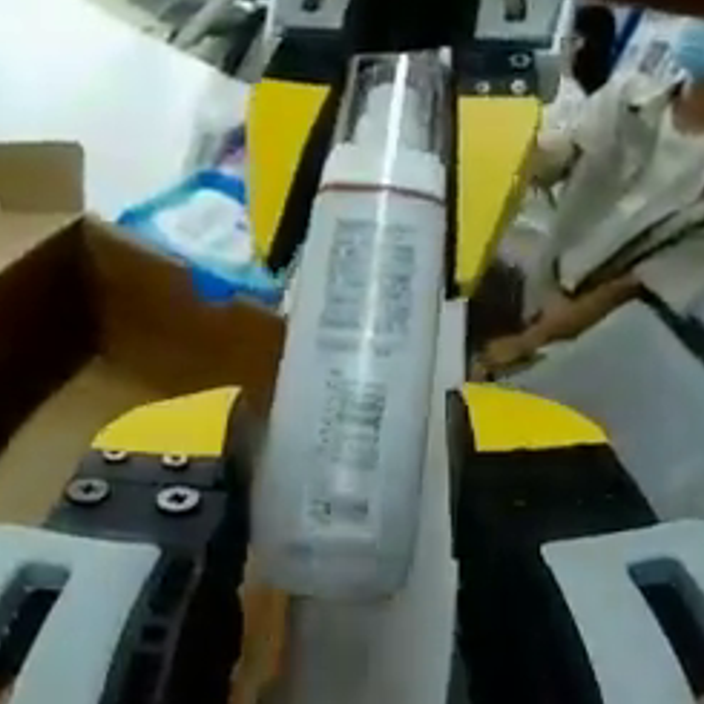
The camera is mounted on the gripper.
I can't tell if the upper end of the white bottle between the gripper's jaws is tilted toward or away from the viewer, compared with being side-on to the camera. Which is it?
Away from the viewer.

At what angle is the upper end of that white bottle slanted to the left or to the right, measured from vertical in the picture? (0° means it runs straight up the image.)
To the right by 8 degrees.

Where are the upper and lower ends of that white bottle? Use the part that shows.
(402, 48) and (320, 597)

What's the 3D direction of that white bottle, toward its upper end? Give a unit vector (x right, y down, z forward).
(0.14, -0.94, 0.32)

